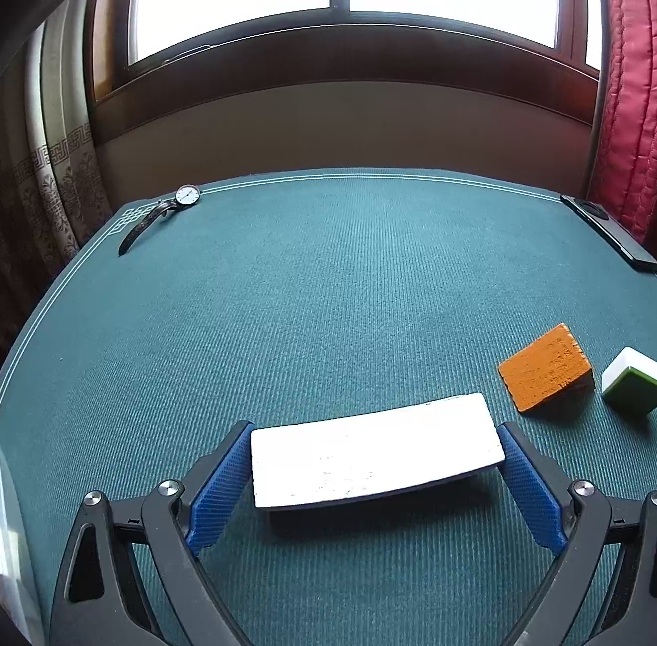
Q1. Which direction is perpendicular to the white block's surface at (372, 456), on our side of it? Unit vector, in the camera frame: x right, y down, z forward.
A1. (-0.13, -0.69, -0.71)

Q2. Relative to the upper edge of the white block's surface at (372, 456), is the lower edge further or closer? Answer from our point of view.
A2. closer

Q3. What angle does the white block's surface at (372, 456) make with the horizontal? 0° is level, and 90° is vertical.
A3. 3 deg

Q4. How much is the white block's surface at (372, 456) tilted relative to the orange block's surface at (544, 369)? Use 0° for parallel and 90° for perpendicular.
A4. 41 deg

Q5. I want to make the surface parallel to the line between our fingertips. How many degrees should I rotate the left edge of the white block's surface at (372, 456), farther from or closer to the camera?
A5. turn it 2 deg closer to the camera

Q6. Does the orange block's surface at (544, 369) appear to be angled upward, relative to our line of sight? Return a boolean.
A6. true

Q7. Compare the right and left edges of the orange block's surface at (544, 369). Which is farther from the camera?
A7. left

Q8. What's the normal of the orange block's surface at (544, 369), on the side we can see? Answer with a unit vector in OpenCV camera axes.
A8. (-0.75, -0.40, -0.53)

